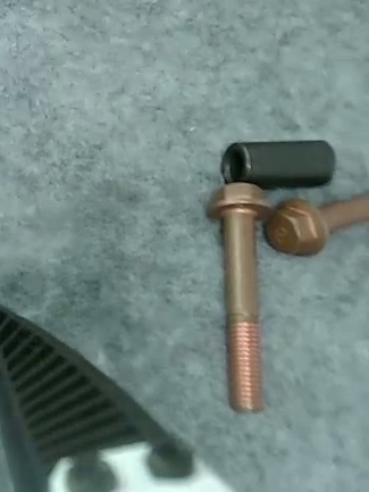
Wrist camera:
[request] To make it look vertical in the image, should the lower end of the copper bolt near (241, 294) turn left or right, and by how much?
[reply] turn it left by 3 deg
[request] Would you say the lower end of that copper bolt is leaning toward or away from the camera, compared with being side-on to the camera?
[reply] toward
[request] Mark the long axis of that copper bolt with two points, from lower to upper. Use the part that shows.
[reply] (247, 412) and (236, 183)
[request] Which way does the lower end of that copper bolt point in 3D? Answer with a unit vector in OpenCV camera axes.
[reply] x=0.00, y=0.95, z=-0.31
